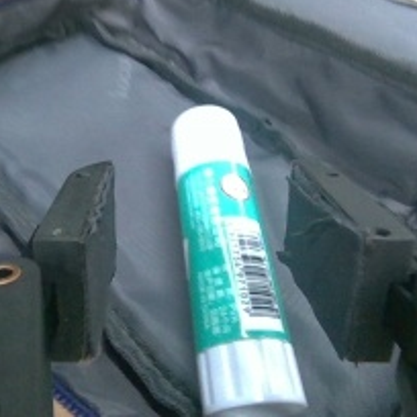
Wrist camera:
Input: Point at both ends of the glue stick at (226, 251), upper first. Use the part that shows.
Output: (201, 107) and (253, 413)
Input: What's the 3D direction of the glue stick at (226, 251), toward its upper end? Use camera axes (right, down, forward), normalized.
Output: [-0.12, -0.81, 0.57]
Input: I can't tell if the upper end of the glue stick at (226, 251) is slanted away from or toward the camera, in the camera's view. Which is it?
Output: away from the camera
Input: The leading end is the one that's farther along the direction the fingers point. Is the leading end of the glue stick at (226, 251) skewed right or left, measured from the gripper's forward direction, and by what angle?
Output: left by 4 deg
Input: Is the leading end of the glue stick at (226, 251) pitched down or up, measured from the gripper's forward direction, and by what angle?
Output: up by 32 deg
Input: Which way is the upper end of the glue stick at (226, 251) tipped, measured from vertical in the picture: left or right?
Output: left
